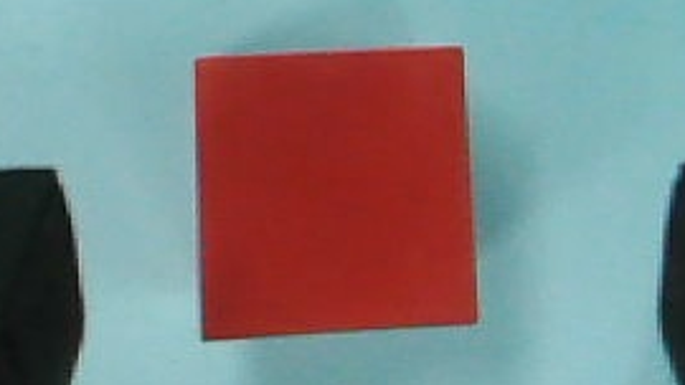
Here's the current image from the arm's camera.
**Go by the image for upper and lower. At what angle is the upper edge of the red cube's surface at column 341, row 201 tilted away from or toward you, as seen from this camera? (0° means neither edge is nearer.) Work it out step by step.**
Normal (right, down, forward): [0.07, 0.02, -1.00]
Result: Toward by 2 deg

